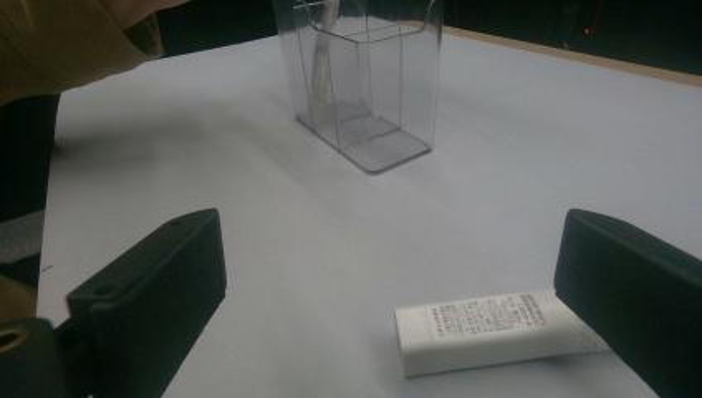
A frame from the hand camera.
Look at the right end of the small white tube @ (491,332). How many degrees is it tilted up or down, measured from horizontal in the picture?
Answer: up by 8 degrees
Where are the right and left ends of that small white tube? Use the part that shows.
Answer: (597,316) and (399,346)
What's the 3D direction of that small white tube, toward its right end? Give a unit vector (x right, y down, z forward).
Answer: [0.99, -0.15, -0.02]
